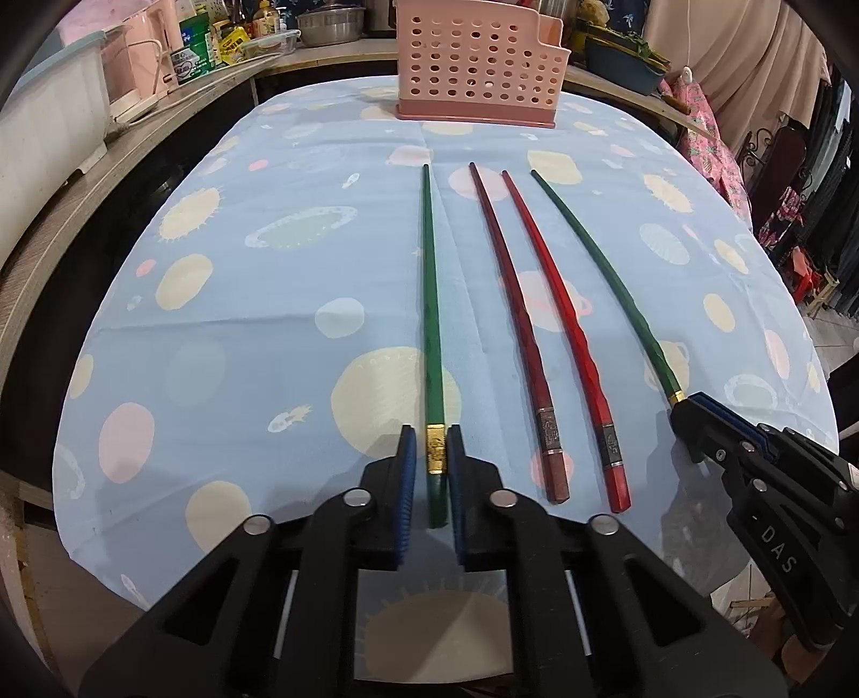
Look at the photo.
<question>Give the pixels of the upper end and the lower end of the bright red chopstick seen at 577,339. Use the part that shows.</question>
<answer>504,174 and 621,512</answer>
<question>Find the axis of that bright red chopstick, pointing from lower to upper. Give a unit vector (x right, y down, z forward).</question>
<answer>(-0.09, -0.86, 0.50)</answer>
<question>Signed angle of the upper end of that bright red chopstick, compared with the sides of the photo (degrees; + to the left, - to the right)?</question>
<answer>19</answer>
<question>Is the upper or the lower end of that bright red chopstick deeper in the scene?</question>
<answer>Upper</answer>
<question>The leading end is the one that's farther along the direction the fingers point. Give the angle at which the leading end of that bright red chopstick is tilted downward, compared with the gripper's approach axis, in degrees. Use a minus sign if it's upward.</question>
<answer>-45</answer>
